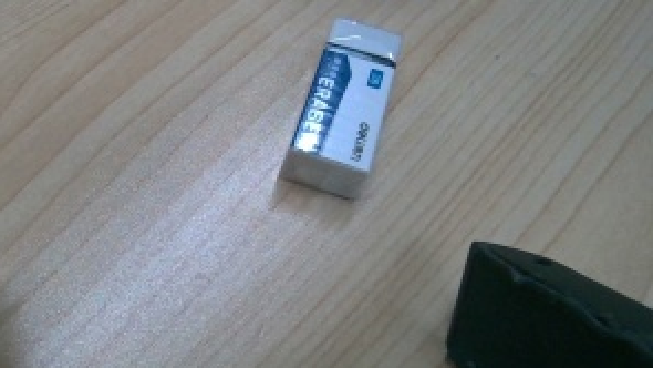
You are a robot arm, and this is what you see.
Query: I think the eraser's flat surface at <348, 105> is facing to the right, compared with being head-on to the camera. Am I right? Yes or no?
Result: Yes.
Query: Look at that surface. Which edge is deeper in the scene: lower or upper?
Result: The upper edge.
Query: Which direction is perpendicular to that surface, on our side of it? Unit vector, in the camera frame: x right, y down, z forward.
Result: (0.27, -0.53, -0.80)
